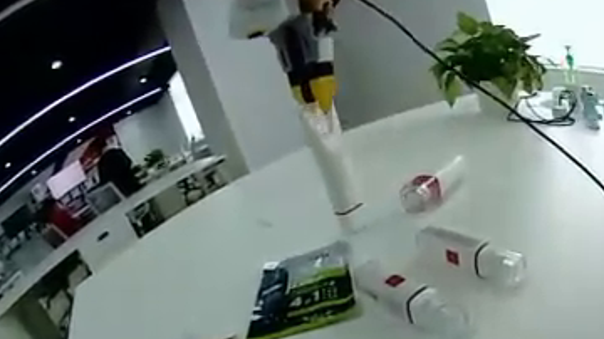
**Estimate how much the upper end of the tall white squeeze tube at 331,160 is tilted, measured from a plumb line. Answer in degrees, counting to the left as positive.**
1

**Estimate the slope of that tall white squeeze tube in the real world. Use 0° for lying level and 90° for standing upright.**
88 degrees

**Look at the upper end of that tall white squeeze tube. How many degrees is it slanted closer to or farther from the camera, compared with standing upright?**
farther from the camera by 2 degrees

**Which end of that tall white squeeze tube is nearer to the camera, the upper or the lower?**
the upper end

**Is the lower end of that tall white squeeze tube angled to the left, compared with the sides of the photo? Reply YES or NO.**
NO

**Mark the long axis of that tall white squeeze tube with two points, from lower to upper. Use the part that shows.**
350,217 and 312,103

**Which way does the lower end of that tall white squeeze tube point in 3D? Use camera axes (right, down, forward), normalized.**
x=0.34, y=0.93, z=0.16

